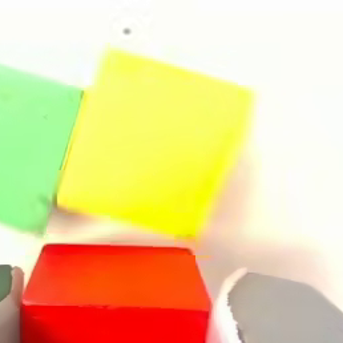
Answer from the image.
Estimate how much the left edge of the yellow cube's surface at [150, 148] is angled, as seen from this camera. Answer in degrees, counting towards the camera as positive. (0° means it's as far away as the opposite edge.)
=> 4
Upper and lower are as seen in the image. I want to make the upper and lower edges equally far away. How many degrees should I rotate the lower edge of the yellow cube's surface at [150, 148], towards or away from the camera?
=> turn it towards the camera by 6 degrees
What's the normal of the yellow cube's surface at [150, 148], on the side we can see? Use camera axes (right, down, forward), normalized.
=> [0.10, 0.15, -0.98]
